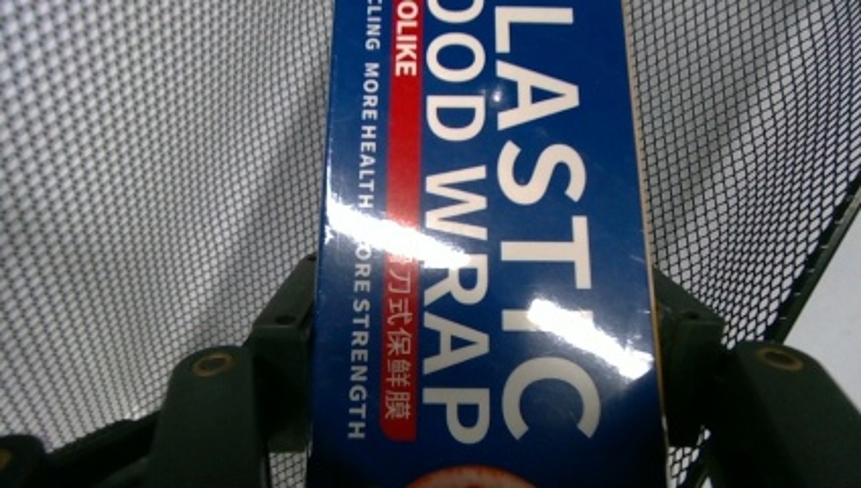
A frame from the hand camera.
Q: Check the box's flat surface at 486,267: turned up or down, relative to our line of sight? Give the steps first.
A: Normal (right, down, forward): [-0.02, -0.21, -0.98]
Result: up
